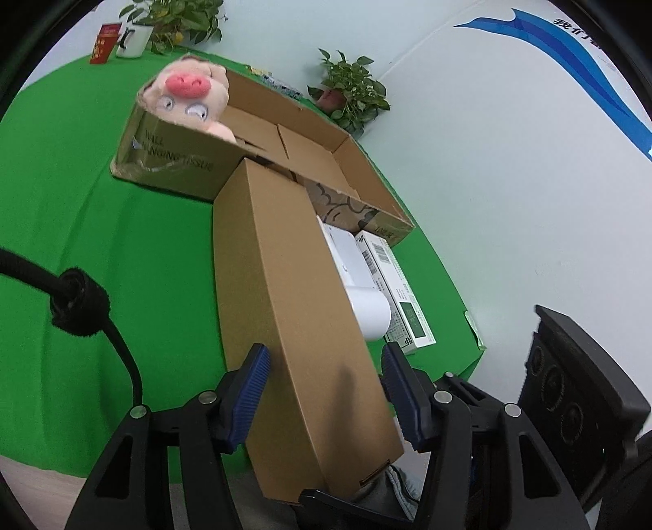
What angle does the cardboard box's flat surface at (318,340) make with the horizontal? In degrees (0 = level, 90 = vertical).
3°
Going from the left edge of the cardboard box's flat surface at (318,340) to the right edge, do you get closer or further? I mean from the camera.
Further
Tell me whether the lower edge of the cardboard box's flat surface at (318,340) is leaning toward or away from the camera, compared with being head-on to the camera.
Toward
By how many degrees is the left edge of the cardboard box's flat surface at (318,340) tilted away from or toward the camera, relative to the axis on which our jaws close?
Toward by 39°
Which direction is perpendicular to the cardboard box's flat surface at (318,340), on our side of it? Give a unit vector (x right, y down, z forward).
x=0.64, y=-0.59, z=-0.50
